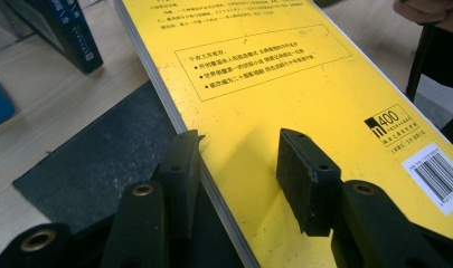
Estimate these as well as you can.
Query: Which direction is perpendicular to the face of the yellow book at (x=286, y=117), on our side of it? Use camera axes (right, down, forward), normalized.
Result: (0.27, -0.41, -0.87)
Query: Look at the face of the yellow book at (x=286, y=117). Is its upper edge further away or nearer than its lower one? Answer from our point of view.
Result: Further away.
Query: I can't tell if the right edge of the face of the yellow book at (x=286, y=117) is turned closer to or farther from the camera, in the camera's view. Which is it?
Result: Farther.
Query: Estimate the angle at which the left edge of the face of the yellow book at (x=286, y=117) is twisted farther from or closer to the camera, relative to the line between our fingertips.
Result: 14 degrees closer.
